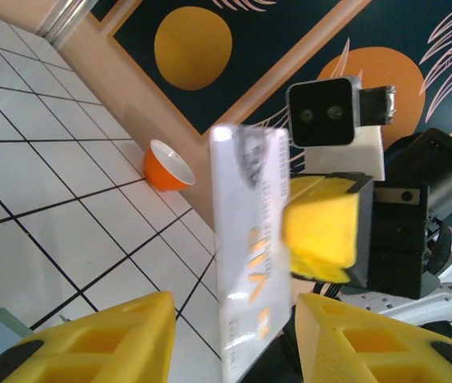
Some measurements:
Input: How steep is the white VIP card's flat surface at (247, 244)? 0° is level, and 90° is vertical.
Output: 45 degrees
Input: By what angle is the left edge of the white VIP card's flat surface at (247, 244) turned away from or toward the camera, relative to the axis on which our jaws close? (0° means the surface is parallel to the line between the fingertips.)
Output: 56 degrees toward
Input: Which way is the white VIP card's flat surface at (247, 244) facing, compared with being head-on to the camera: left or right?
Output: right
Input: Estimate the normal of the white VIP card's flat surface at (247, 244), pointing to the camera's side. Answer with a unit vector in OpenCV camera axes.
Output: [0.81, 0.04, -0.58]
